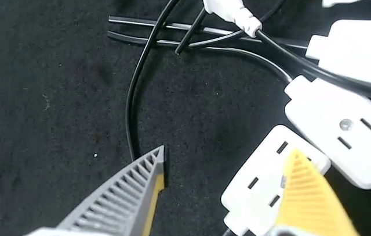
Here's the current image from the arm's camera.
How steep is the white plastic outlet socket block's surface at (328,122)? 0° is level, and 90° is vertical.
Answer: 2°
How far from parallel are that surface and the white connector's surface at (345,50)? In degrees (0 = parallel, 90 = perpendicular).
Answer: 3°
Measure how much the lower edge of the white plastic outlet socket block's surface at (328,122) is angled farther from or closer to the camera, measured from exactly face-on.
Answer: 6° closer to the camera
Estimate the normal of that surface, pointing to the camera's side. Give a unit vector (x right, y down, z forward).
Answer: [-0.33, -0.12, -0.94]
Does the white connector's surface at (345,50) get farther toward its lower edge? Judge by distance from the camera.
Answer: No
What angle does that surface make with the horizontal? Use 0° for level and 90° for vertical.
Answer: 4°
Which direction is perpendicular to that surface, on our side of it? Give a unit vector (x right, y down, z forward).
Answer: [-0.37, -0.13, -0.92]
